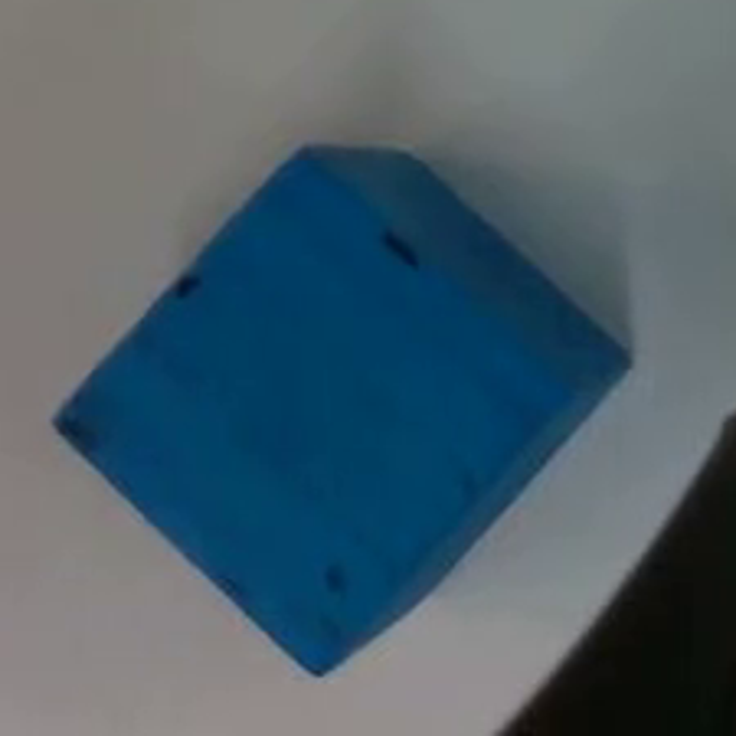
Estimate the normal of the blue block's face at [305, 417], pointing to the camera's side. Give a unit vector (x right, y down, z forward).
(-0.30, 0.08, -0.95)

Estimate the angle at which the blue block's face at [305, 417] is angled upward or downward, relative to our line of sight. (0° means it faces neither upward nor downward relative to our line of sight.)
6 degrees down.

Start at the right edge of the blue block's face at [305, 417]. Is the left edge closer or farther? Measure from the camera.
Farther.

